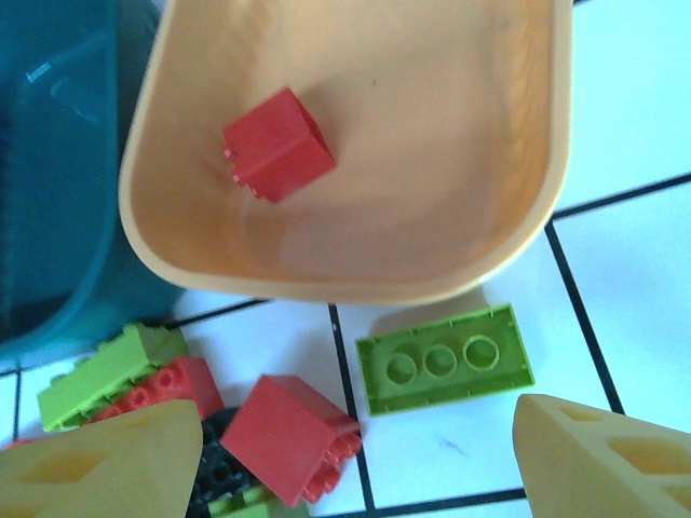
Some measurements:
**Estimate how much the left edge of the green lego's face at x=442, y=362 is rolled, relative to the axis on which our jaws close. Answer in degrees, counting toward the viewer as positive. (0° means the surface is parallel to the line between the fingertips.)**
-20

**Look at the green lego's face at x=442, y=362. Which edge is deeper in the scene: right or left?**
left

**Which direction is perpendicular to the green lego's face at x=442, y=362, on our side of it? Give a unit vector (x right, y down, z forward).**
[-0.36, -0.25, -0.90]

